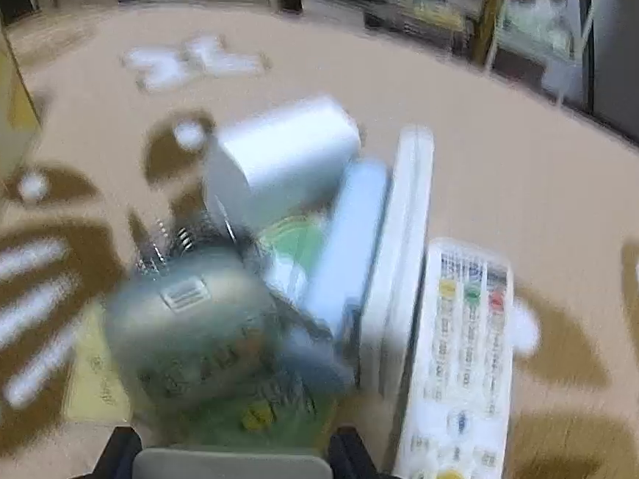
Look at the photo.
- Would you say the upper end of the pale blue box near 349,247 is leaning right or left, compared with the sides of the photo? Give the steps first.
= Ends: upper 372,158; lower 322,334
Result: right
